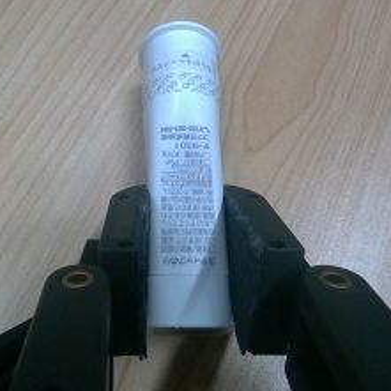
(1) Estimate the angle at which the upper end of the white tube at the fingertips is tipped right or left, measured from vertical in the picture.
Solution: 3 degrees left
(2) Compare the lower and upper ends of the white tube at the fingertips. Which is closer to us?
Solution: lower
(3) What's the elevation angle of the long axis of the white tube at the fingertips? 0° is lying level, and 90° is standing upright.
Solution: 10 degrees
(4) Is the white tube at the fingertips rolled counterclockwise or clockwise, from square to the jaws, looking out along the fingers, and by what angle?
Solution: 1 degree counterclockwise
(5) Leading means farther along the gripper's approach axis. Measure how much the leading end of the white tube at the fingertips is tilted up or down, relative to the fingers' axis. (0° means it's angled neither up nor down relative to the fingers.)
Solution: 58 degrees up
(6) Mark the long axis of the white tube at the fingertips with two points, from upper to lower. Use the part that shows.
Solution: [178, 21] and [191, 330]
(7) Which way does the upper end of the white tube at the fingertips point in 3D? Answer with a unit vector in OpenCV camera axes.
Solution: x=-0.05, y=-0.96, z=0.28
